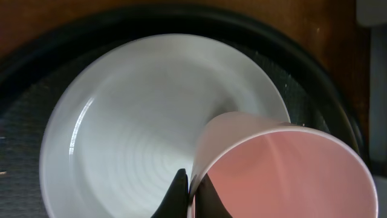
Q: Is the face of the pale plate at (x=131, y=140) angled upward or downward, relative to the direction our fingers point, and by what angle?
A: upward by 21 deg
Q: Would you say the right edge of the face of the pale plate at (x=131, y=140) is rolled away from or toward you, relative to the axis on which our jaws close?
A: away from me
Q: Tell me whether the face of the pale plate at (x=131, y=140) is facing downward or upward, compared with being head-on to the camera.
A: downward
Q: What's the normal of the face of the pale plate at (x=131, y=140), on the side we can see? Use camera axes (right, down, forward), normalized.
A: (0.24, 0.09, -0.97)
